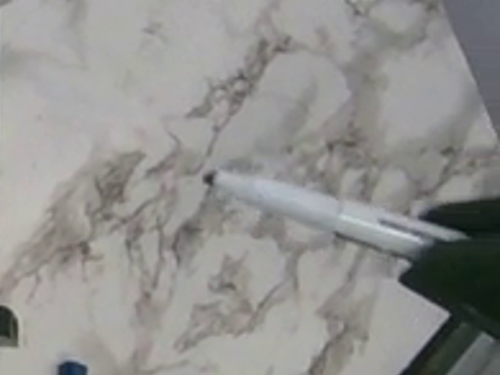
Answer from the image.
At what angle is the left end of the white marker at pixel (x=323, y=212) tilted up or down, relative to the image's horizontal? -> 17° up
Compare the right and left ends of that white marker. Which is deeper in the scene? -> Right
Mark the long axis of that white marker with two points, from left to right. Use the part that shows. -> (x=206, y=176) and (x=455, y=252)
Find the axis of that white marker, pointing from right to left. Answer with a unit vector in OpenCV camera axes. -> (-0.93, -0.34, -0.15)
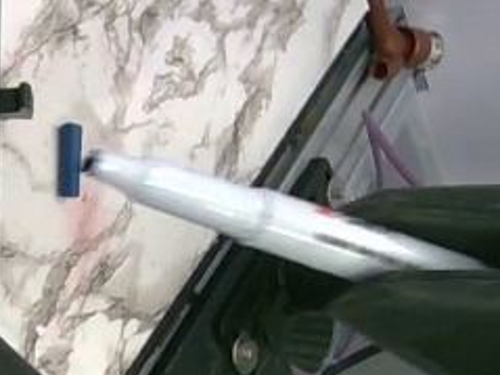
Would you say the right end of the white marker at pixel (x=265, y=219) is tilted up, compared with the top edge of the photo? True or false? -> False
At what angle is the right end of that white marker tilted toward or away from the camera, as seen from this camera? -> 26° away
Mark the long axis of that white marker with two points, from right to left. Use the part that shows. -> (x=478, y=284) and (x=84, y=164)
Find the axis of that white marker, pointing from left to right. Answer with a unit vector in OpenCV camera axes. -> (0.88, 0.28, 0.39)
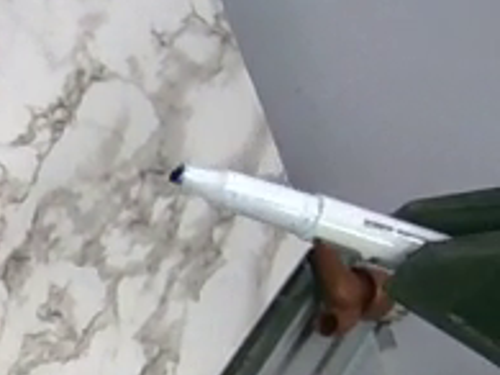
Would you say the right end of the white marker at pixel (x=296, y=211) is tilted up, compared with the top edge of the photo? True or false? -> False
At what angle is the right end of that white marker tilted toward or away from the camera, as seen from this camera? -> 22° away
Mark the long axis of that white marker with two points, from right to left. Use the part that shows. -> (x=434, y=255) and (x=172, y=171)
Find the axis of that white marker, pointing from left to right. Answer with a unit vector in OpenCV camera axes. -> (0.88, 0.35, 0.33)
